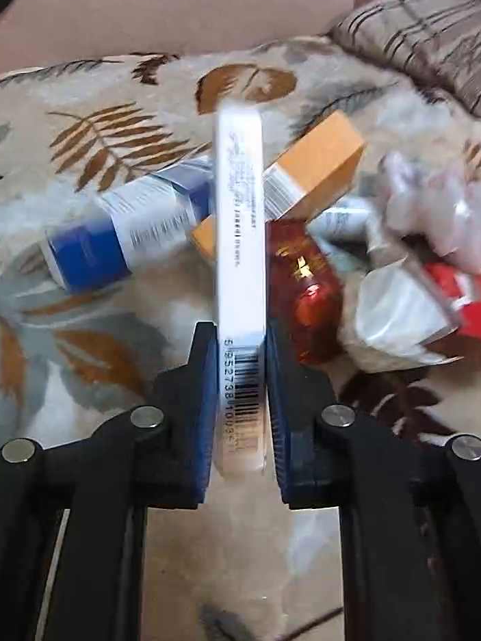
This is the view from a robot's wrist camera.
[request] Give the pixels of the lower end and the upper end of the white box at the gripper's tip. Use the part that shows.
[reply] 246,475 and 237,105
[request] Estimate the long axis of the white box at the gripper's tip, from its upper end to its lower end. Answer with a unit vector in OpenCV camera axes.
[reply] [0.03, 0.99, 0.14]
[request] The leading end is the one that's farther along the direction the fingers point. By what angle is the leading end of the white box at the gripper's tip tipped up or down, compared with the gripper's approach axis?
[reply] 70 degrees up
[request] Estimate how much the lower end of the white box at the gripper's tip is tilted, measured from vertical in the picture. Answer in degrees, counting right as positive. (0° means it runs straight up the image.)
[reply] 1
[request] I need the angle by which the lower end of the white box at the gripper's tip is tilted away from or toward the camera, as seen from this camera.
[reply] 5 degrees away
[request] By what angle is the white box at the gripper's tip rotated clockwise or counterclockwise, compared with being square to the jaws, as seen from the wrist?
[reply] 2 degrees counterclockwise
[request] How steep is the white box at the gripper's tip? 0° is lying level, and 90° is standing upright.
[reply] 44 degrees
